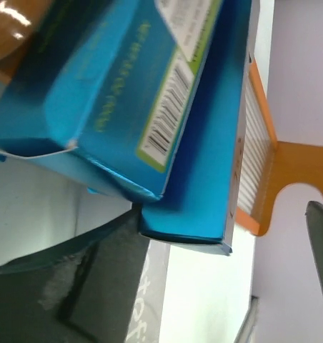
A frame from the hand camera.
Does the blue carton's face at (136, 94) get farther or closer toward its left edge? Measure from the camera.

Closer.

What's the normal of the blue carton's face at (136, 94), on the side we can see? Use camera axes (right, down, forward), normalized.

x=0.81, y=0.13, z=-0.57

